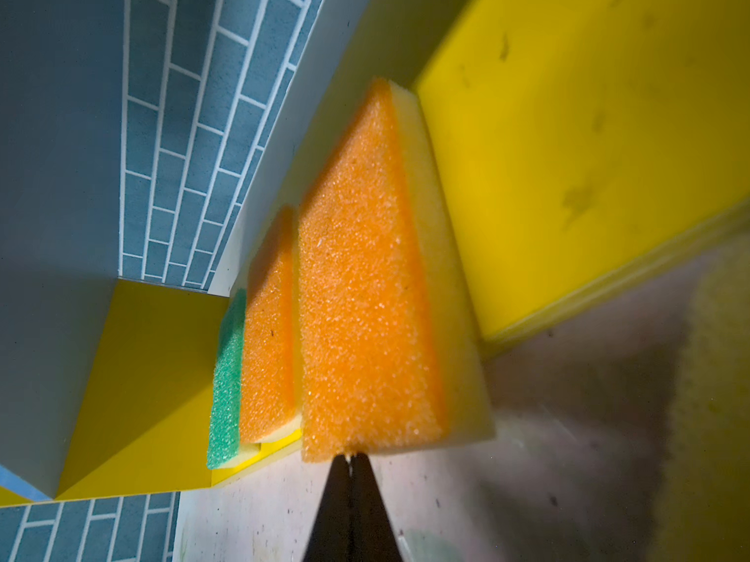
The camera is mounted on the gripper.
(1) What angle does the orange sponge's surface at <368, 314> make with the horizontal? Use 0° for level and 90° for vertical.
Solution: 3°
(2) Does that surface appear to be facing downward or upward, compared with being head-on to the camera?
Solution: Up
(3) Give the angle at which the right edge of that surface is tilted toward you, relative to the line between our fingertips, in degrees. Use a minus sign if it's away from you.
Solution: 57
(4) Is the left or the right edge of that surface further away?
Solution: Left
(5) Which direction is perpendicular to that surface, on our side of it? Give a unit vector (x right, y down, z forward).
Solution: x=-0.79, y=-0.19, z=-0.59
